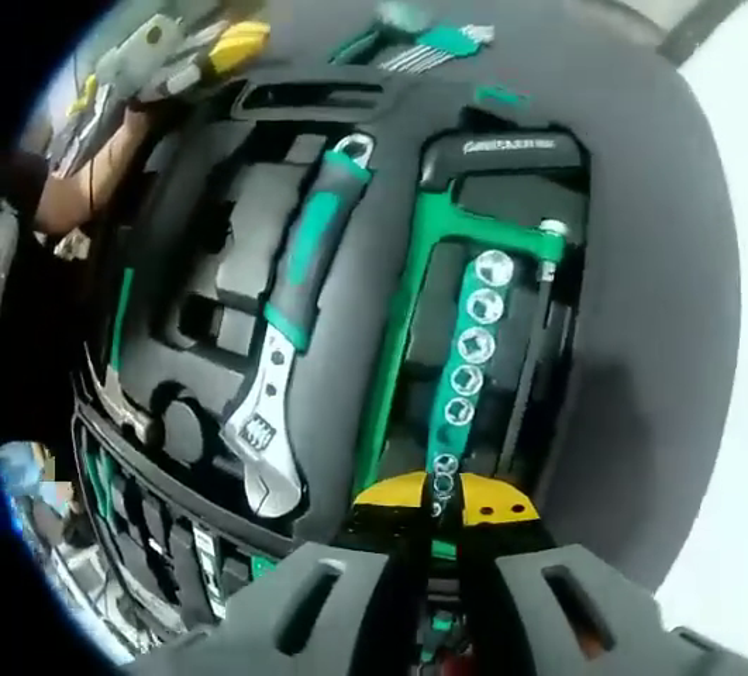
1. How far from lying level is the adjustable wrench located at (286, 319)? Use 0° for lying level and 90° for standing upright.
1 deg.
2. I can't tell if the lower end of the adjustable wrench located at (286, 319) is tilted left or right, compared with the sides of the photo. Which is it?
Left.
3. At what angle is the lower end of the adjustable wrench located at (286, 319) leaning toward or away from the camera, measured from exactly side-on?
3 deg away.
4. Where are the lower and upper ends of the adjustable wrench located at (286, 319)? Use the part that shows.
(256, 516) and (363, 134)
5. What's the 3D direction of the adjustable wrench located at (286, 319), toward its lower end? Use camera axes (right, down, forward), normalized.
(-0.28, 0.96, 0.01)
